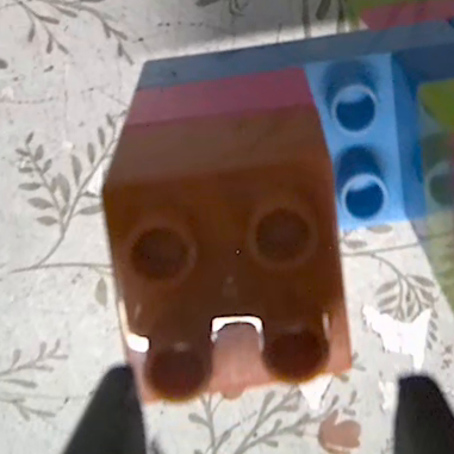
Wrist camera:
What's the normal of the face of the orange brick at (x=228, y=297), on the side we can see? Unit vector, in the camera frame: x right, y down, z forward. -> [0.01, 0.33, -0.95]
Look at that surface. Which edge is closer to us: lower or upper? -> Upper
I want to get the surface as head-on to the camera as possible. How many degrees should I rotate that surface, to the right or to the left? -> Turn it left by 1 degree
